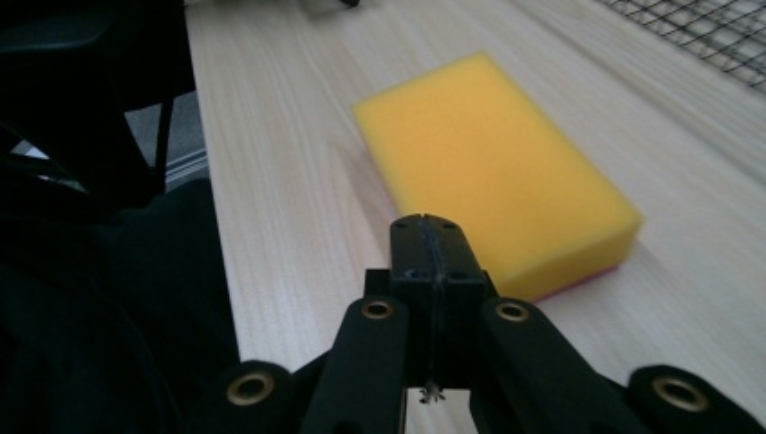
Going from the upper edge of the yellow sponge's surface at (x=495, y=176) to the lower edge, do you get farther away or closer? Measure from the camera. Closer
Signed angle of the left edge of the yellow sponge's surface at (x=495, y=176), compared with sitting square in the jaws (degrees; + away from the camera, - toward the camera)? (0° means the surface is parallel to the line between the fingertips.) 12
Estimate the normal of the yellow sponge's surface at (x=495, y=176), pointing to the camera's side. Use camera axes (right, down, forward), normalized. [-0.20, -0.54, -0.81]
